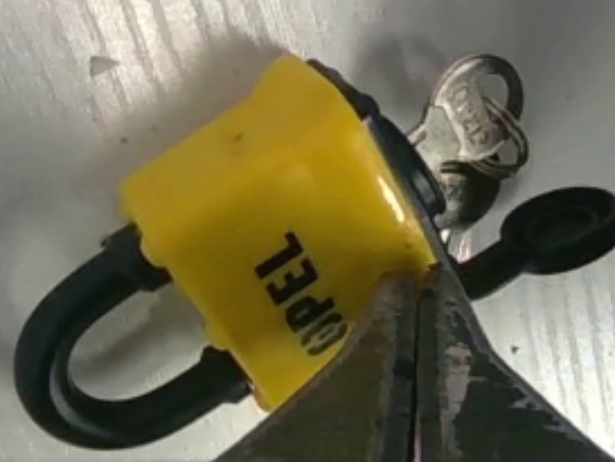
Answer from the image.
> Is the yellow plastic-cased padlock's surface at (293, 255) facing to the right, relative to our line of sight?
Yes.
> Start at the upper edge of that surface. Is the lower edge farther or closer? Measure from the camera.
Farther.
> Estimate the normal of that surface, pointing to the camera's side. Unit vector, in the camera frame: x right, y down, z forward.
(0.17, 0.37, -0.91)
